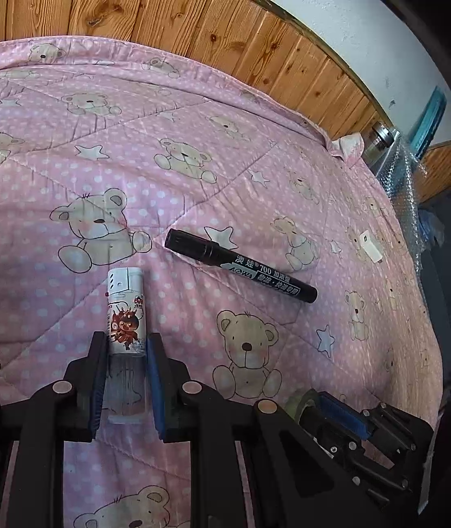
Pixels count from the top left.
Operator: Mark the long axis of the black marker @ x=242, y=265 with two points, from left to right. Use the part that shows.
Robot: x=166, y=236 and x=316, y=298
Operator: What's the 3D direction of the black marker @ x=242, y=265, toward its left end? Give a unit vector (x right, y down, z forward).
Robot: [-0.86, -0.33, -0.39]
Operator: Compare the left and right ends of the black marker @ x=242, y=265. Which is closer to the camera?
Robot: left
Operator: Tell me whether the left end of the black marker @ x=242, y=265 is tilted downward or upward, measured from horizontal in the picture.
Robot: up
